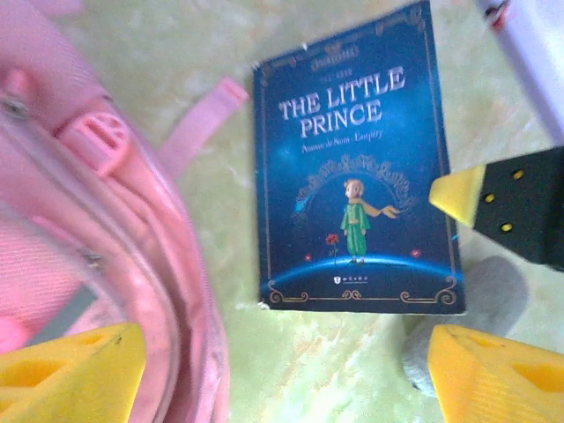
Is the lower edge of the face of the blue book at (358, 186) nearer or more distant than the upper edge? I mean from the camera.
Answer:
nearer
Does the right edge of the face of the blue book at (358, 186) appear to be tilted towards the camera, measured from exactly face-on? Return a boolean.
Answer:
true
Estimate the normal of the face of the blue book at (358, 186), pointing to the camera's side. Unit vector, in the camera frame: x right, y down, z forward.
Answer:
(-0.52, -0.10, -0.85)
